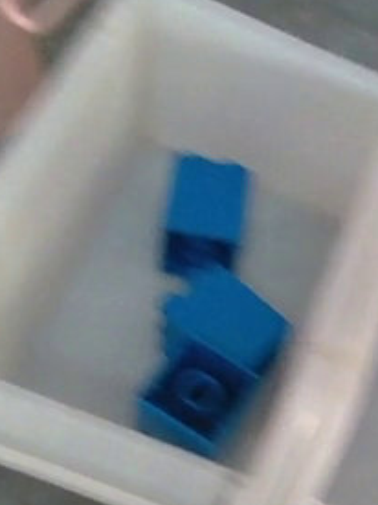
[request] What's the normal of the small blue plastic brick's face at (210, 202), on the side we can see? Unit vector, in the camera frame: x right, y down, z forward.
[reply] (0.09, -0.56, -0.82)
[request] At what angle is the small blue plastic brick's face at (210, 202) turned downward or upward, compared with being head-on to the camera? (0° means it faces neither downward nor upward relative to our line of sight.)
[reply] Up by 38°
